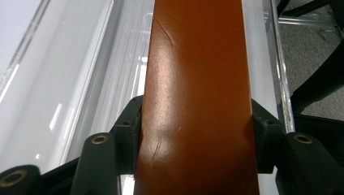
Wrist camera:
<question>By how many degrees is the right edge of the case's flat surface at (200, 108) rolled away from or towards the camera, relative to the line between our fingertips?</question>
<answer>3 deg towards the camera</answer>
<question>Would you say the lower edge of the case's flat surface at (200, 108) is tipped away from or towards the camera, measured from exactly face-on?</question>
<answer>towards the camera</answer>
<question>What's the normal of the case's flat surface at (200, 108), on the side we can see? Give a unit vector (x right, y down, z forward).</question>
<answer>(-0.05, -0.30, -0.95)</answer>
